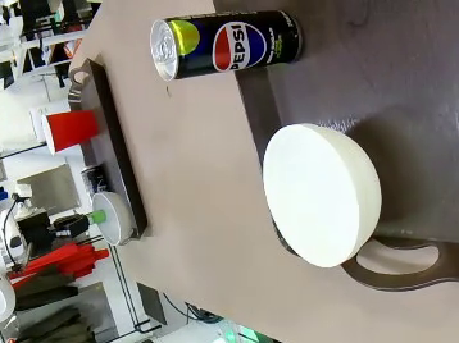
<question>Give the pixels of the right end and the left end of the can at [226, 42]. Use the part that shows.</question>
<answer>[301, 35] and [151, 53]</answer>
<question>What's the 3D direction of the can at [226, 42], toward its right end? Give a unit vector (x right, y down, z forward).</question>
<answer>(0.91, -0.22, 0.36)</answer>
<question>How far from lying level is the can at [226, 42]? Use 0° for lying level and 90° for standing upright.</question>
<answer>83 degrees</answer>
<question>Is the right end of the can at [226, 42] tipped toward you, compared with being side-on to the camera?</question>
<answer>No</answer>
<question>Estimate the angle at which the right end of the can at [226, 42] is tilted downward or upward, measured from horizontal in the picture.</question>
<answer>Up by 7 degrees</answer>
